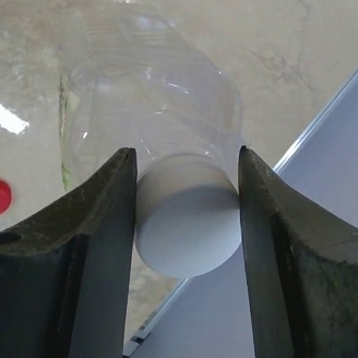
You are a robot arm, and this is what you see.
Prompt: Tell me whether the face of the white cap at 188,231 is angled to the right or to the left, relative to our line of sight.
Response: To the right

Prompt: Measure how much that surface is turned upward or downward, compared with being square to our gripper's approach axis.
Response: 21° upward

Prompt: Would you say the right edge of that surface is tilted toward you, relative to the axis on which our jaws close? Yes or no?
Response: No

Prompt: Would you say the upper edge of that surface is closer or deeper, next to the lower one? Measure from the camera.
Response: Closer

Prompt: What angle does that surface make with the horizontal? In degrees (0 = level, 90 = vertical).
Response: 11°

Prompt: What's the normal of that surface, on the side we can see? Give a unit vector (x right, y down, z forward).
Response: x=0.24, y=0.61, z=-0.76

